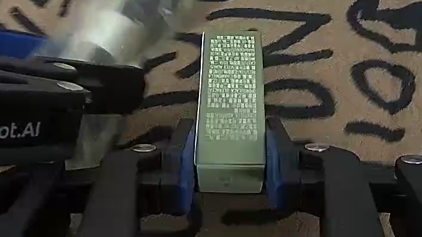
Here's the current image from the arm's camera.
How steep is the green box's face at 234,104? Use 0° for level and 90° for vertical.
4 degrees.
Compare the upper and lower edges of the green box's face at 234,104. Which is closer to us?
The lower edge.
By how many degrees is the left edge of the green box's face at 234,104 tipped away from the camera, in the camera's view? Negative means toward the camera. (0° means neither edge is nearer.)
3
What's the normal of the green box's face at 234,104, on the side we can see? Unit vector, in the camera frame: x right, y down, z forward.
x=-0.08, y=-0.59, z=-0.81
